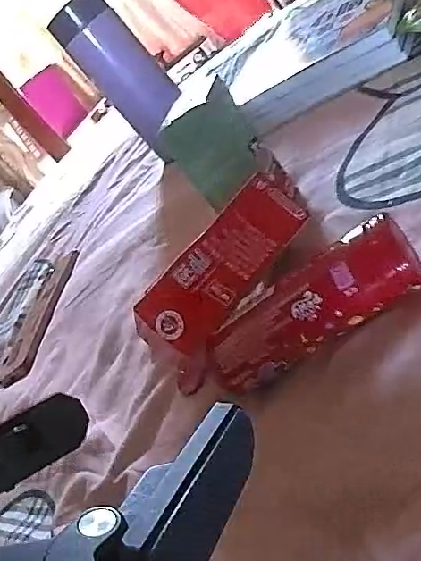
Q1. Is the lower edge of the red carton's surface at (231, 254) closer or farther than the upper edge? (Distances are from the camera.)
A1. Closer

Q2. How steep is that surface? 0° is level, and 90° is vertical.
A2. 61°

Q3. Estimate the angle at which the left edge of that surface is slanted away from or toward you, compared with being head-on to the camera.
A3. 3° toward

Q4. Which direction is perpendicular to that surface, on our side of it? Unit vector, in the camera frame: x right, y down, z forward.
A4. x=0.01, y=-0.20, z=-0.98

